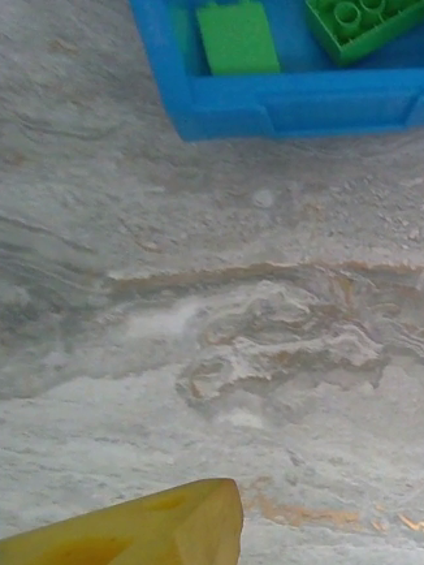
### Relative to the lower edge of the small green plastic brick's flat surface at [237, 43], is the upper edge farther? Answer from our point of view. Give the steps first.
Normal (right, down, forward): [-0.17, -0.15, -0.97]
Result: Yes.

